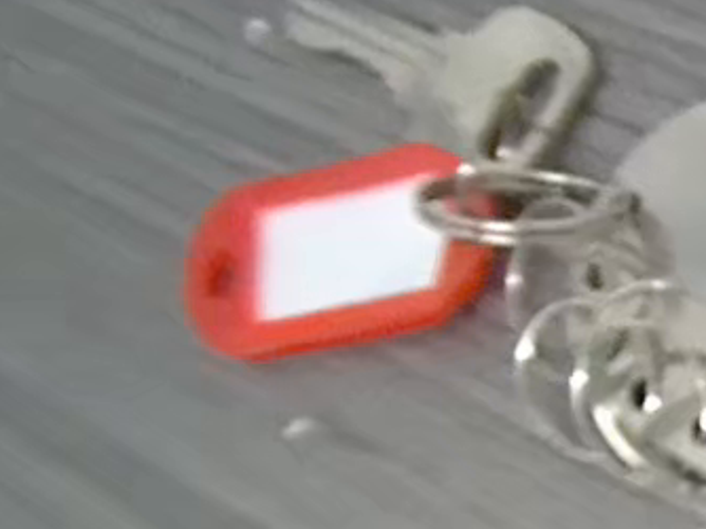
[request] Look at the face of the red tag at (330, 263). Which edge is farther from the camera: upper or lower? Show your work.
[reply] Normal (right, down, forward): x=-0.75, y=-0.31, z=-0.58
Result: Upper
